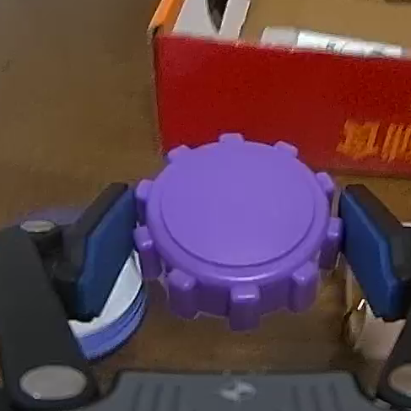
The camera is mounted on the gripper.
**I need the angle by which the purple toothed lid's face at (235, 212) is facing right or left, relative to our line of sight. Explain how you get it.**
Normal (right, down, forward): x=-0.04, y=-0.60, z=-0.80
Result: 0°.

